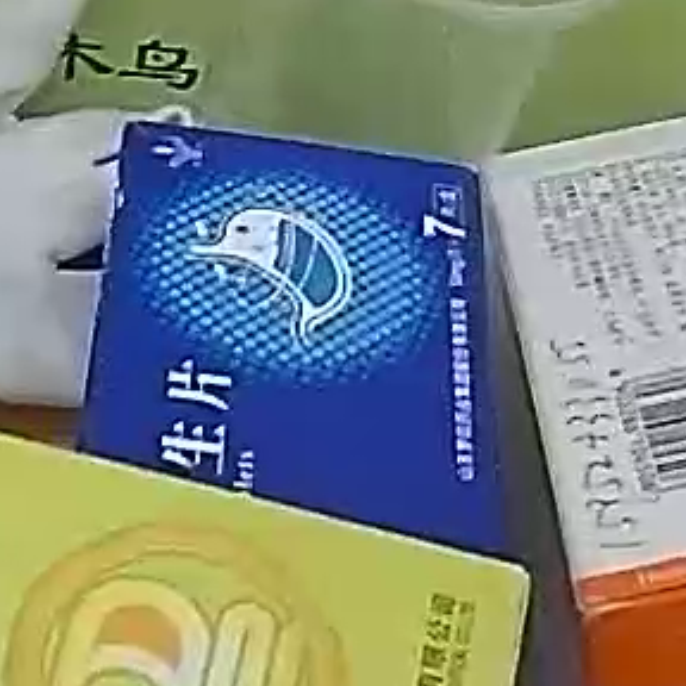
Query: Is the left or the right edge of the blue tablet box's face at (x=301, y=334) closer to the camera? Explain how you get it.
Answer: Normal (right, down, forward): (0.18, -0.69, -0.70)
Result: Left
